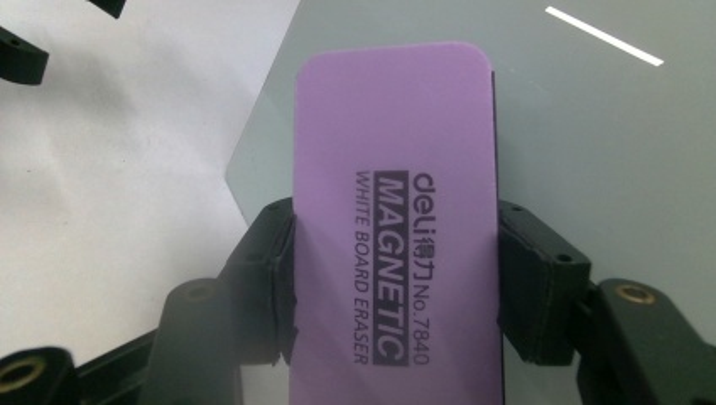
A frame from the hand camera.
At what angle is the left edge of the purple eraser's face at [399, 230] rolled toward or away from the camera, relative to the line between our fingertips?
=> 10 deg away from the camera
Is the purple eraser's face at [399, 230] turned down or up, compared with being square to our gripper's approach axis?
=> Up
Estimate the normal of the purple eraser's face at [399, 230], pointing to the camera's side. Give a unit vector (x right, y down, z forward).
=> (-0.16, -0.15, -0.97)
